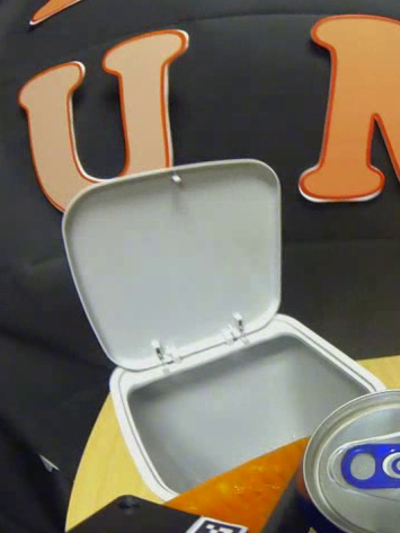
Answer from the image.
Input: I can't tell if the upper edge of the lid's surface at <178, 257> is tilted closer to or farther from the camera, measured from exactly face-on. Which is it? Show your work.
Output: Normal (right, down, forward): x=0.34, y=0.37, z=-0.87
Result: closer
